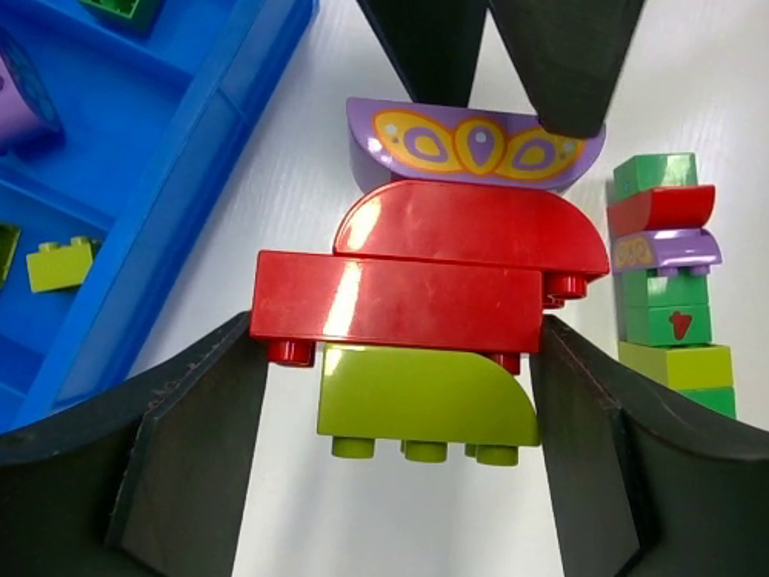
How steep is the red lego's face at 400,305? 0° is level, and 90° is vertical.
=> 11°
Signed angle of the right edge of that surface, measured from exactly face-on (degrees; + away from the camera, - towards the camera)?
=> 2
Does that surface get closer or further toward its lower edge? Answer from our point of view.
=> closer
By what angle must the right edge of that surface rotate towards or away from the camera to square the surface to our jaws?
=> turn it 4° towards the camera
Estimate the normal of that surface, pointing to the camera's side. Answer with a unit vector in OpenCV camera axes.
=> x=0.00, y=-0.20, z=-0.98
